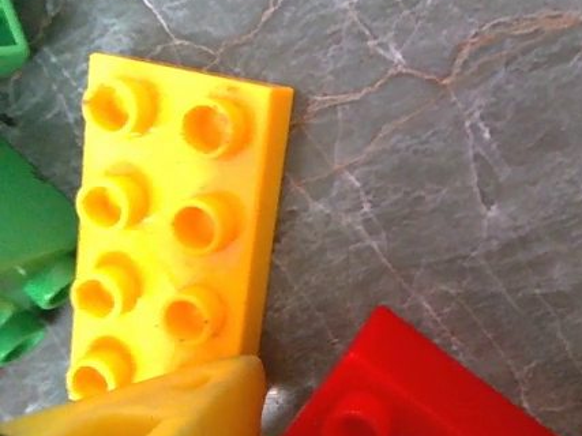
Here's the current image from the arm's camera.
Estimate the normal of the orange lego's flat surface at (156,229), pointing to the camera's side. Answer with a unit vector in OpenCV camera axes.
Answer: x=-0.39, y=0.21, z=-0.90
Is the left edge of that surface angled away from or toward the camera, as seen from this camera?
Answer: Away.
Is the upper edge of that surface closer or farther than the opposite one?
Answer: Closer.
